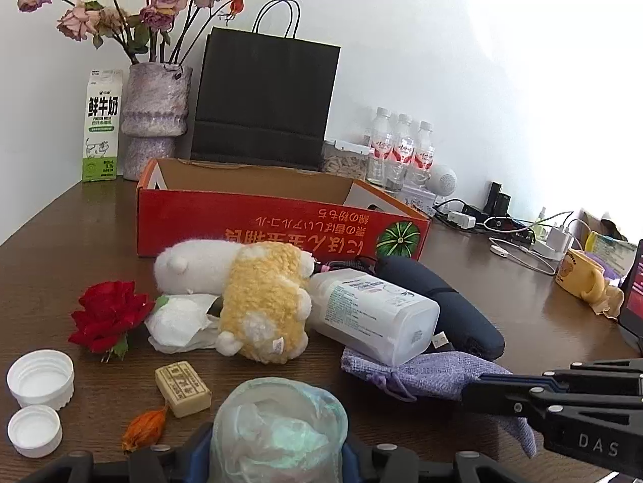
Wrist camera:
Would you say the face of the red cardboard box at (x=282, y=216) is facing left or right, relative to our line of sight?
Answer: right
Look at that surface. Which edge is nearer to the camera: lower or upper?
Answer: upper
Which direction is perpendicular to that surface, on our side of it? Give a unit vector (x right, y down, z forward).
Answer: x=0.32, y=0.41, z=-0.85
